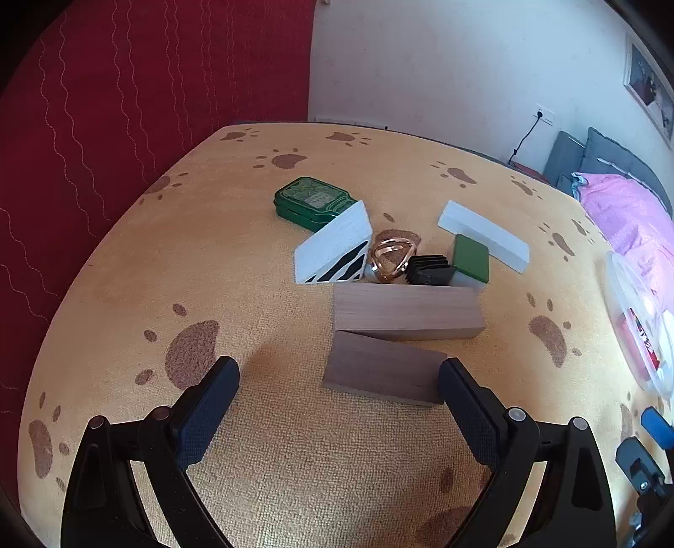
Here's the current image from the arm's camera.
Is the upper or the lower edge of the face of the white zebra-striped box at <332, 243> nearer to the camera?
the lower edge
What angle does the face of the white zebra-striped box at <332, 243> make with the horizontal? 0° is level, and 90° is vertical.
47 degrees
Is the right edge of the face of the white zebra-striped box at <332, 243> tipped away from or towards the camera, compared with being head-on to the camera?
towards the camera
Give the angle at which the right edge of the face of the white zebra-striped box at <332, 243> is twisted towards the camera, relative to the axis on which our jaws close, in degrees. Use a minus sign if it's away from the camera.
42
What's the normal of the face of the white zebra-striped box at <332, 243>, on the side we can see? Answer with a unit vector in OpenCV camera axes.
[-0.65, -0.35, -0.67]
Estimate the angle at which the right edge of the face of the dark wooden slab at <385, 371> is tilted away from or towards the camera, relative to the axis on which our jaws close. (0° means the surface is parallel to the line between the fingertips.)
4 degrees away from the camera
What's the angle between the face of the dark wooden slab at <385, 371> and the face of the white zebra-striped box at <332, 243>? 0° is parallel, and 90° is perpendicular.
47 degrees
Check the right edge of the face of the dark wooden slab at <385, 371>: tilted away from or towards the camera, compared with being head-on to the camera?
away from the camera
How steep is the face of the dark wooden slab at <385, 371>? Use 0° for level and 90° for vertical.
4 degrees
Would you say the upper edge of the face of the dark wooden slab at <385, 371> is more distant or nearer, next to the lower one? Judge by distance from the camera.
more distant
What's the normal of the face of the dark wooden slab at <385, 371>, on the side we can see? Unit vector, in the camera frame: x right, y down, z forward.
[0.09, -0.60, -0.79]
